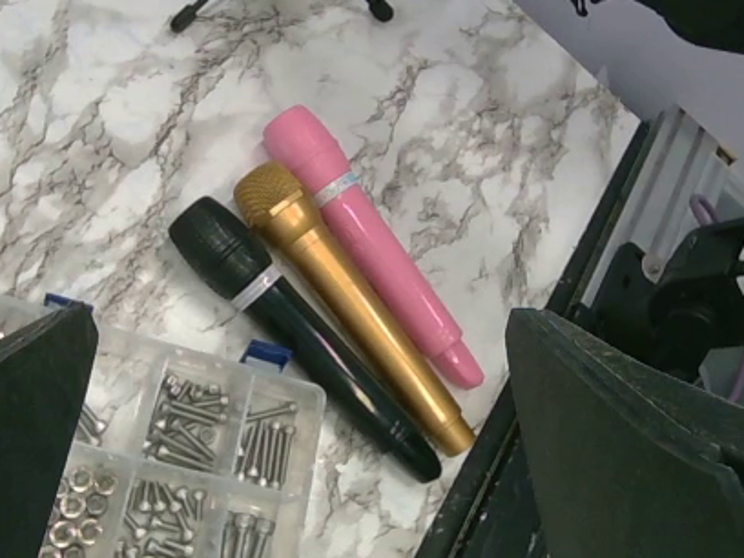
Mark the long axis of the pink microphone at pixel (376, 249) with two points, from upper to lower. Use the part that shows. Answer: (280, 114) and (474, 387)
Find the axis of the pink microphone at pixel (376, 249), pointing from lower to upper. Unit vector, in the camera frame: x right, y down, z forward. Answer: (-0.58, -0.81, -0.08)
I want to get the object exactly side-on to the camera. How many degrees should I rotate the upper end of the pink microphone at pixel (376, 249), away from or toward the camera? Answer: Turn it away from the camera by 3 degrees
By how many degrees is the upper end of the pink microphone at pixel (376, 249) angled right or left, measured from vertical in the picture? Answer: Left by 35 degrees
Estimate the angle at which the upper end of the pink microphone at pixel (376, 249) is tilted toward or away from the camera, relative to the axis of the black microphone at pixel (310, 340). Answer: Away by 6 degrees
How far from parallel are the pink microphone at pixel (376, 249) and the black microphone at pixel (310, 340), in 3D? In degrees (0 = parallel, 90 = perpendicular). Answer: 9 degrees
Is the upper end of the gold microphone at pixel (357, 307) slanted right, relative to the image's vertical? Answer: No
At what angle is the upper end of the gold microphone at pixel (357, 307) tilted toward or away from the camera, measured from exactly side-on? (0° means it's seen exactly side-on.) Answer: Toward by 8 degrees
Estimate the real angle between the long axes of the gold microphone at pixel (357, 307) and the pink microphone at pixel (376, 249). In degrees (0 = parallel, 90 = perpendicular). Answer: 3 degrees
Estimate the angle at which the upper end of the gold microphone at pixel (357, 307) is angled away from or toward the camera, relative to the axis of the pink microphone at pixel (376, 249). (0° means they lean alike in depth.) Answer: Toward by 2 degrees
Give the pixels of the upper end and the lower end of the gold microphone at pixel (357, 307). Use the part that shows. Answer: (253, 170) and (466, 449)
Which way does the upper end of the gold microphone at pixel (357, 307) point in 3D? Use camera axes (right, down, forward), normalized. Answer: (-0.60, -0.79, -0.11)
